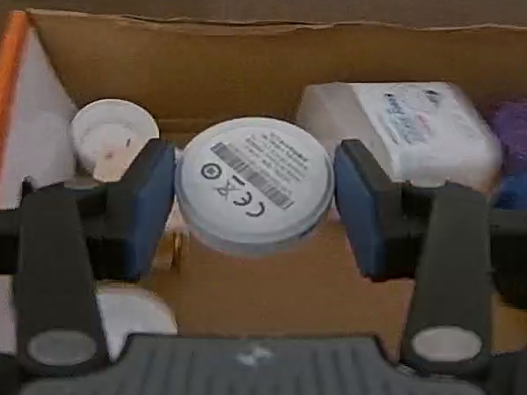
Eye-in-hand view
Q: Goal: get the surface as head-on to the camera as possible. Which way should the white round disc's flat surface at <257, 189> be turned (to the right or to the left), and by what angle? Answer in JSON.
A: {"turn": "none", "degrees": 0}
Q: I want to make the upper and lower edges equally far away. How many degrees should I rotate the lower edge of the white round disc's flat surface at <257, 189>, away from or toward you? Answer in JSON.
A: {"turn": "away", "degrees": 37}
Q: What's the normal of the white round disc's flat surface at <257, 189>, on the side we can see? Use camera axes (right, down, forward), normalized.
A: x=0.01, y=-0.59, z=-0.80
